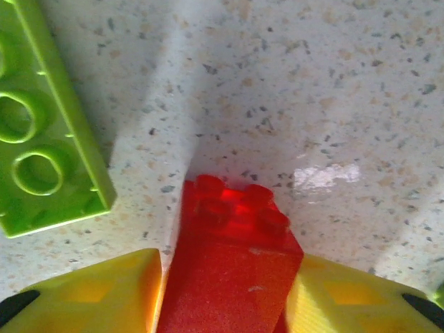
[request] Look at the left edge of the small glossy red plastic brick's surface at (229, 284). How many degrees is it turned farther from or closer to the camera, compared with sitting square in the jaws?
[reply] closer to the camera by 5°
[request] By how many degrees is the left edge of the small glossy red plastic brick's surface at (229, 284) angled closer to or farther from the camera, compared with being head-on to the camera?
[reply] closer to the camera by 8°
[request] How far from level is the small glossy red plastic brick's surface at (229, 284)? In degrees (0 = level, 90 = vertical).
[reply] 1°
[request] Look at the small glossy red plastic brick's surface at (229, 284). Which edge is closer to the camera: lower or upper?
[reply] the upper edge
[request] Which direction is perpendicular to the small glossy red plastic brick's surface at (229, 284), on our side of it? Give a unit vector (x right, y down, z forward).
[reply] [0.08, 0.34, -0.94]
